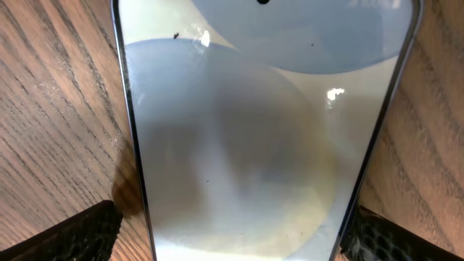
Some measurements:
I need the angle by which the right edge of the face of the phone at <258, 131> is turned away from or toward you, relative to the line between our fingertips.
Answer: 2 degrees toward me.
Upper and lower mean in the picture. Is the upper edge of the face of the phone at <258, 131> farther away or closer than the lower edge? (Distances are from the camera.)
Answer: Closer.
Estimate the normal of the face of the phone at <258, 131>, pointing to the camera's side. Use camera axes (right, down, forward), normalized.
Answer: (-0.04, 0.42, -0.91)
